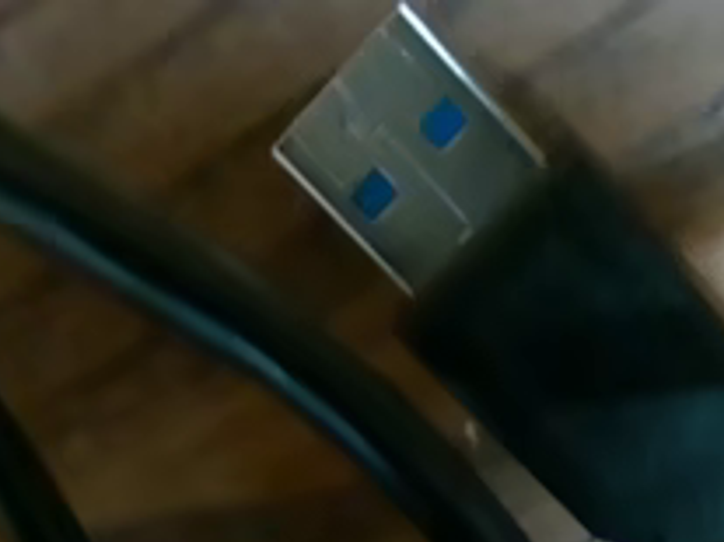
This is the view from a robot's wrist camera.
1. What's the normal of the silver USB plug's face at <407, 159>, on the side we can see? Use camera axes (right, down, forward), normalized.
(-0.11, 0.14, -0.98)
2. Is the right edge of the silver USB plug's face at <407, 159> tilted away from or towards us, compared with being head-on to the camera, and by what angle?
Towards us by 4 deg
